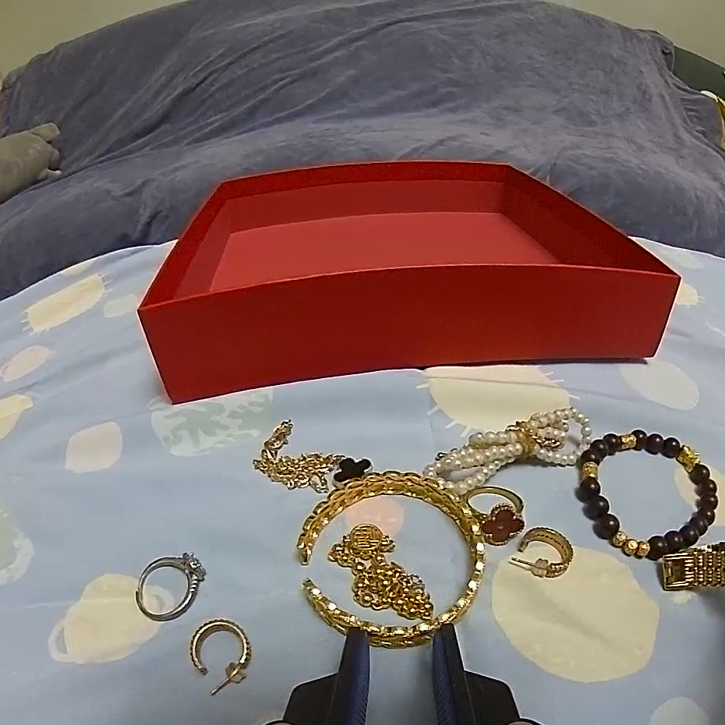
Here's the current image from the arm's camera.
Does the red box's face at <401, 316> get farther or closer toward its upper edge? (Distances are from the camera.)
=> Closer
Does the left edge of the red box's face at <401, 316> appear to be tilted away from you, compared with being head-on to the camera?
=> No
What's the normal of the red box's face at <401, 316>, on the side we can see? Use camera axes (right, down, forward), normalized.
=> x=0.12, y=0.55, z=-0.83
